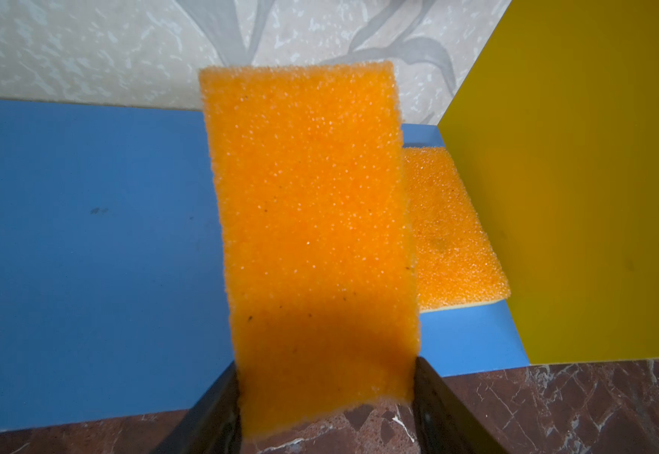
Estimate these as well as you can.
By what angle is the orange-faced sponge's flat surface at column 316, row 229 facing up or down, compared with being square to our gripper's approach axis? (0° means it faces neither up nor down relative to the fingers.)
29 degrees up.

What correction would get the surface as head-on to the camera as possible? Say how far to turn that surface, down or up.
Turn it 2 degrees down.

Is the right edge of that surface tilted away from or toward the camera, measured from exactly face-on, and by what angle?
3 degrees away.

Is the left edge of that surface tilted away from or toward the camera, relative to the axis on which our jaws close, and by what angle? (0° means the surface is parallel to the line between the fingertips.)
5 degrees toward.

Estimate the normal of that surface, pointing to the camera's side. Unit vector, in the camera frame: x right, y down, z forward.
(0.10, -0.04, -0.99)

